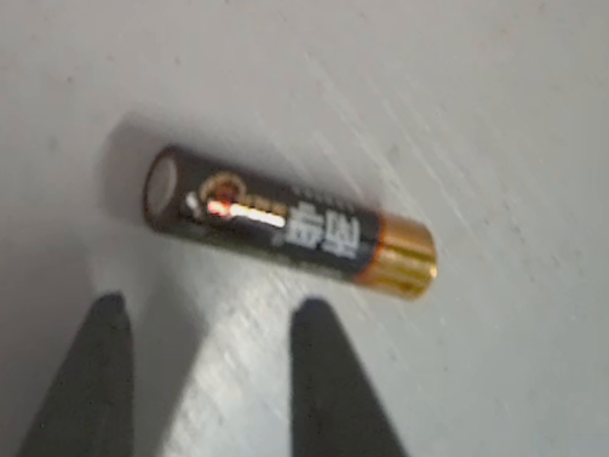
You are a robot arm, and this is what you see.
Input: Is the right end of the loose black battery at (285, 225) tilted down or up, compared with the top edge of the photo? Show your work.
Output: Ends: right (436, 269); left (143, 184)
Result: down
